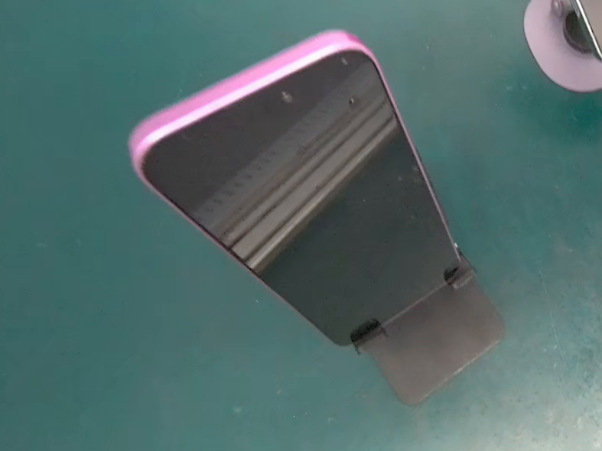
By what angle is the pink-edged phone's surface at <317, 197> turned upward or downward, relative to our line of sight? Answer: downward by 44 degrees
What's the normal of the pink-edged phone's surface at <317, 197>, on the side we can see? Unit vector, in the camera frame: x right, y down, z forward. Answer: (0.35, 0.68, -0.65)
